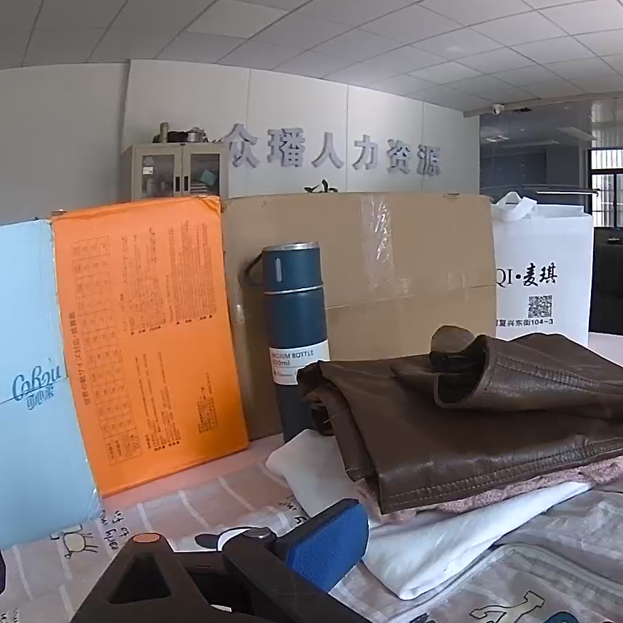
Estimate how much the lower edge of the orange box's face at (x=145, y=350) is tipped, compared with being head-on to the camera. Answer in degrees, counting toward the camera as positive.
-6
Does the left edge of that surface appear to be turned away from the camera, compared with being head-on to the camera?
no
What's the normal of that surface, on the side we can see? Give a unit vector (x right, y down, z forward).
[0.46, 0.04, -0.89]
